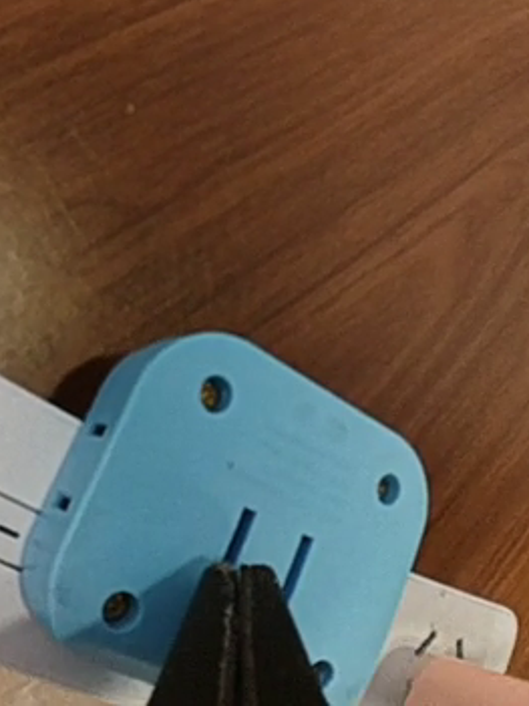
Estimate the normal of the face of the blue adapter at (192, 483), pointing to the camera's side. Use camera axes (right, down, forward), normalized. (0.52, -0.04, -0.85)
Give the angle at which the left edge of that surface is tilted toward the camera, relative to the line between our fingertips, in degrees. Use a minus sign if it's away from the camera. 29
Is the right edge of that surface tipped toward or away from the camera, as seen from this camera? Away.
